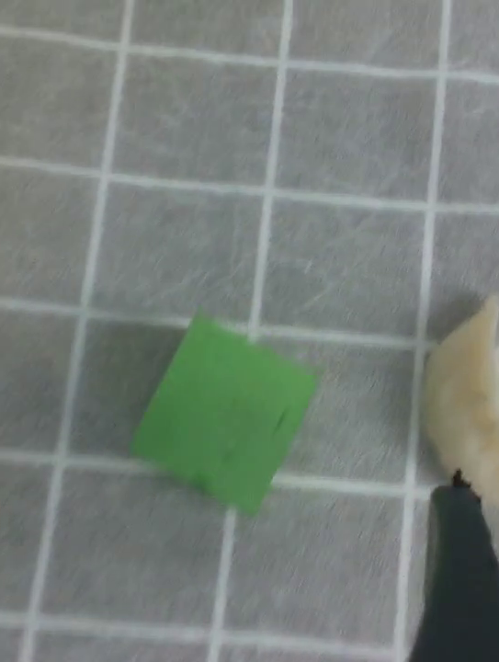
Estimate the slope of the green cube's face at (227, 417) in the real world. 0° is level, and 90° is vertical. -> 1 deg
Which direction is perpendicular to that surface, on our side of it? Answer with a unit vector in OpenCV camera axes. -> x=0.01, y=-0.22, z=-0.98
